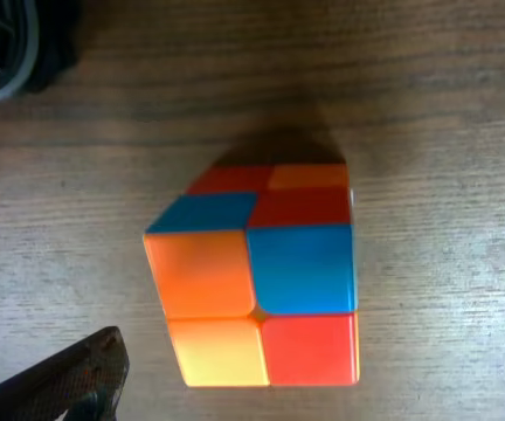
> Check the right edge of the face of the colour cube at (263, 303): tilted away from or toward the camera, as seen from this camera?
Toward.
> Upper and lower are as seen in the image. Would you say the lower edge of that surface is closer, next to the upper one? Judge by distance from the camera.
No.
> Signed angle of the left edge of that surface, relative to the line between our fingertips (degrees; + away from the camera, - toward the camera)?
3
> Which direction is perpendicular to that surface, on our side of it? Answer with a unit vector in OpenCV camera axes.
x=-0.19, y=0.38, z=-0.90
